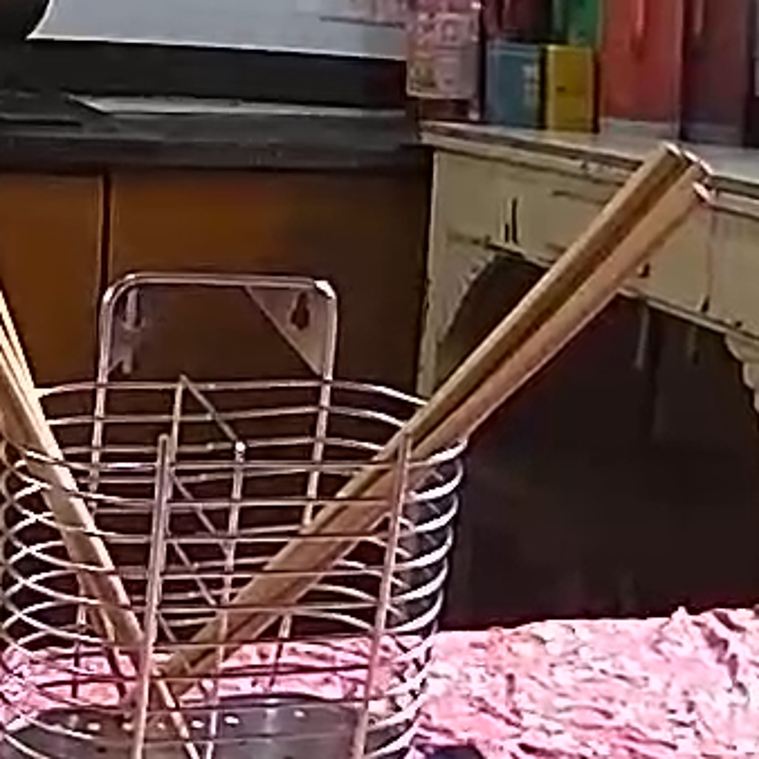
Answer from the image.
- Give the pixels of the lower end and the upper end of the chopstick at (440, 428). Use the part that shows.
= (167, 686) and (694, 154)
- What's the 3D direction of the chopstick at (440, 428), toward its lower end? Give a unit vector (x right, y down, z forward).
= x=-0.69, y=0.69, z=0.19
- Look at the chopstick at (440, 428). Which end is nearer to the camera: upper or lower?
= upper
